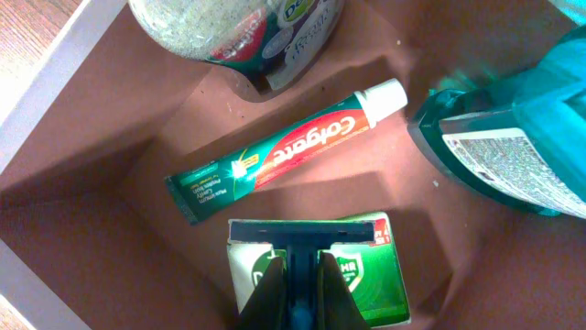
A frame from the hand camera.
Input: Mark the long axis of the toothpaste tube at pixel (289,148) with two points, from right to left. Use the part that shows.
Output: (403,89) and (177,206)
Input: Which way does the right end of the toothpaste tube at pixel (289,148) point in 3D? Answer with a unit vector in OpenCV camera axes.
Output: (0.88, -0.44, -0.21)
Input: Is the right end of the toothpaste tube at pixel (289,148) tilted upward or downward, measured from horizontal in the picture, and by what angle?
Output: Upward by 27 deg.
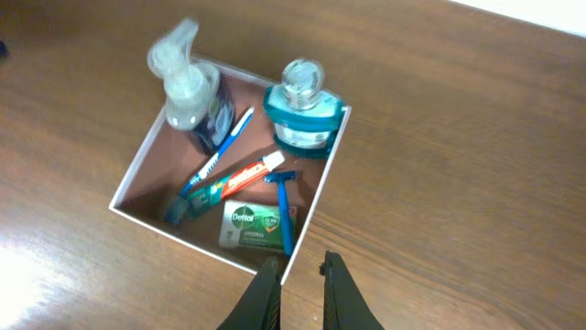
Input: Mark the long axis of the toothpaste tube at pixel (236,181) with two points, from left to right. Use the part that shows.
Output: (187,208) and (283,155)
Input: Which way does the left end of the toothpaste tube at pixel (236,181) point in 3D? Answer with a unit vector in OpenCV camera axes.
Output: (-0.88, 0.48, -0.03)
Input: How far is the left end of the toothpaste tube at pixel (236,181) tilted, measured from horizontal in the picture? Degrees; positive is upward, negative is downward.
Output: -29
